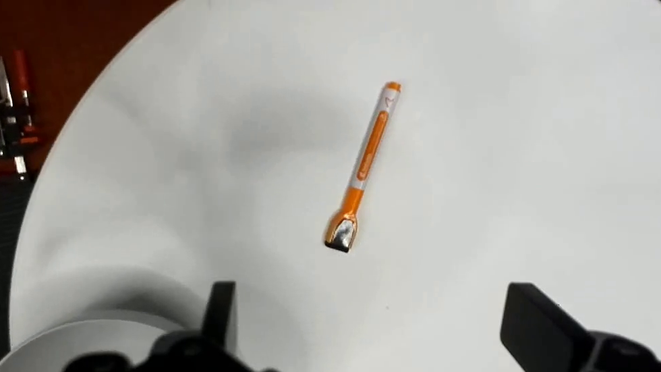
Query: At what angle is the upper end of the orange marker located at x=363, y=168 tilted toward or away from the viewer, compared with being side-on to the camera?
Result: 1 degree toward the viewer.
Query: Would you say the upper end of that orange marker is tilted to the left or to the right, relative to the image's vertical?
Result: To the right.
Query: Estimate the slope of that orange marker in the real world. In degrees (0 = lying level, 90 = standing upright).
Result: 0 degrees.
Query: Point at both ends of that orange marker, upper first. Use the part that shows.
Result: x=393, y=82 and x=334, y=249
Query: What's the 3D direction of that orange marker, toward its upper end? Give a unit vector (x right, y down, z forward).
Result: x=0.32, y=-0.95, z=-0.07
